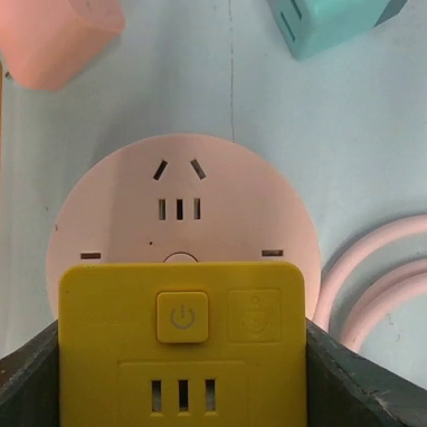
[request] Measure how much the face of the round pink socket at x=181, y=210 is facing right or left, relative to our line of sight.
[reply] 4 deg left
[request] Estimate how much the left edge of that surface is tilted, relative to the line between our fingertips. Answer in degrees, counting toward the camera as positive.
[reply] -4
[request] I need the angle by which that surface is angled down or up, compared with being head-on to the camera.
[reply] 10 deg up
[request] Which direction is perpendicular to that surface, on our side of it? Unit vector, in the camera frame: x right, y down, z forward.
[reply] x=-0.01, y=-0.16, z=-0.99
